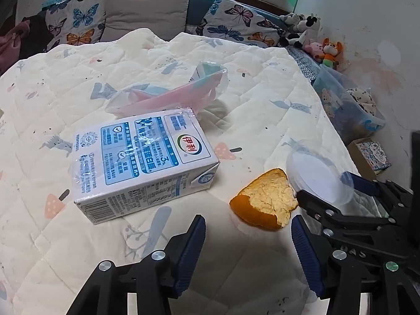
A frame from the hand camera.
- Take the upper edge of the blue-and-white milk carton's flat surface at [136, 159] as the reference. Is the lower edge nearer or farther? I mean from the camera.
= Nearer
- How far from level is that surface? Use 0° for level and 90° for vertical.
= 0°
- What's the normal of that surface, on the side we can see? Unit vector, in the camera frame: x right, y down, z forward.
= (0.22, -0.59, -0.78)
